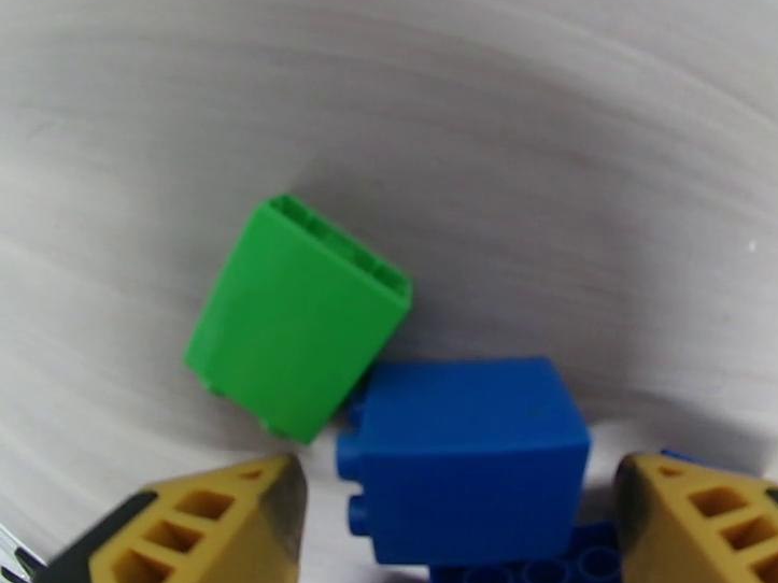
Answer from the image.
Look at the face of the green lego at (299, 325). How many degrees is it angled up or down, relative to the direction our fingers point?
Up by 13 deg

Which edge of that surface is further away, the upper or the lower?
The lower edge

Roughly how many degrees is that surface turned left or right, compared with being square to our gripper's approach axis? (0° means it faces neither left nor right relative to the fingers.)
Right by 3 deg

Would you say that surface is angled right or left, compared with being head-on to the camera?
Left

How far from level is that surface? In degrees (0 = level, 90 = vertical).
1 deg

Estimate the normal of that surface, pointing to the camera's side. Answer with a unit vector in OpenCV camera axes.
(-0.07, 0.30, -0.95)

